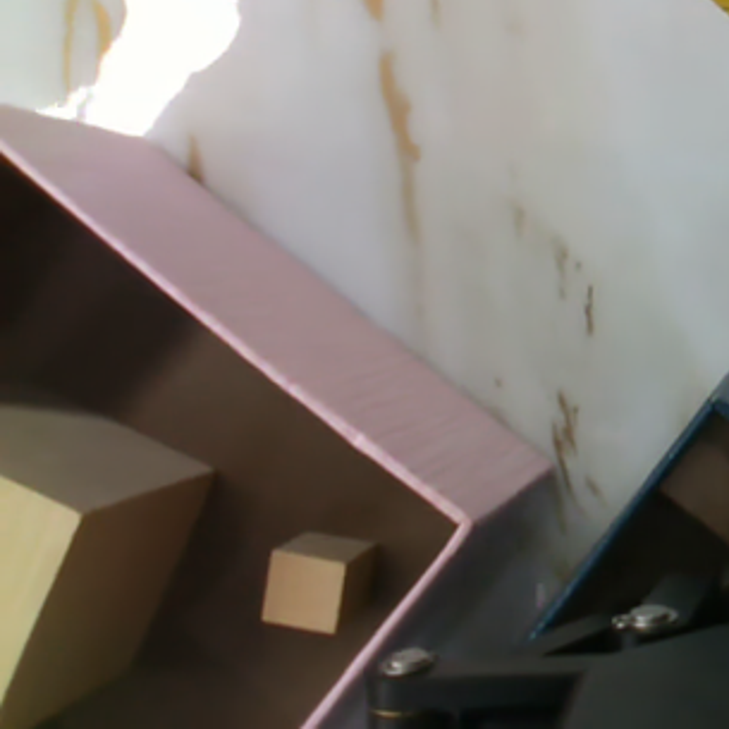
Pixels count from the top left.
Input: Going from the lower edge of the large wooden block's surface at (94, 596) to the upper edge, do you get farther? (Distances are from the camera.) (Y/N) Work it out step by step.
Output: Normal (right, down, forward): [0.87, 0.40, -0.30]
Result: N
